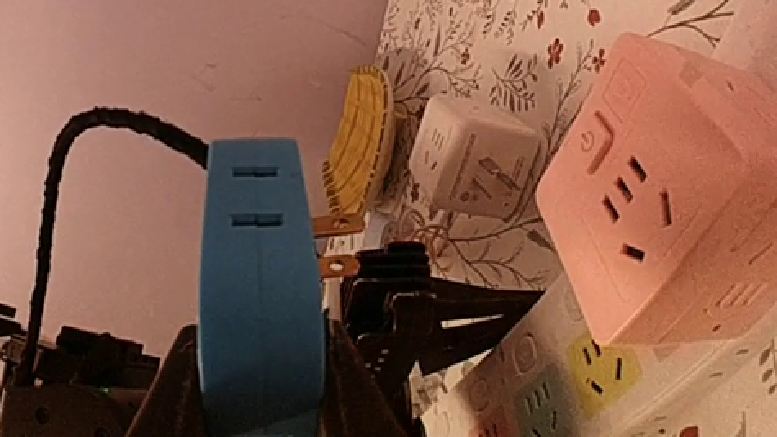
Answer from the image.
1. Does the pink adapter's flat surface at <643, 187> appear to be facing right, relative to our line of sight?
no
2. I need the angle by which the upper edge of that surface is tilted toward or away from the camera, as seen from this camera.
12° away from the camera
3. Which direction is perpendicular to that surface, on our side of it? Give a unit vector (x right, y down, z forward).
(-0.91, -0.18, -0.36)
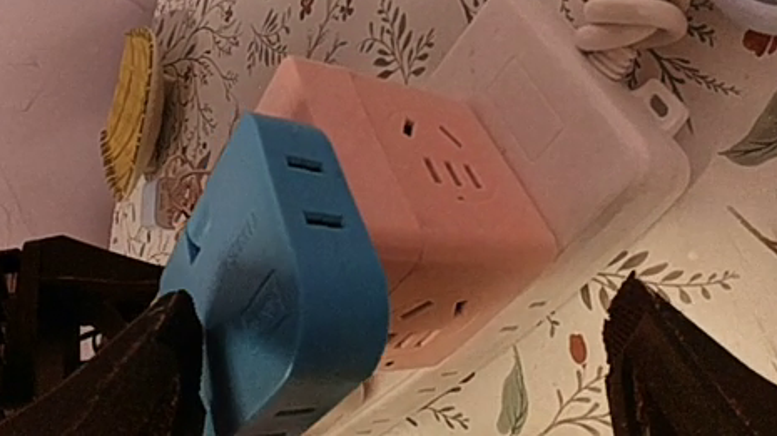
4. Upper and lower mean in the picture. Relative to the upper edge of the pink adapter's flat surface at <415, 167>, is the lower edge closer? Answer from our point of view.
yes
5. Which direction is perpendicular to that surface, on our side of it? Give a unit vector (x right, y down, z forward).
(0.47, -0.57, -0.67)
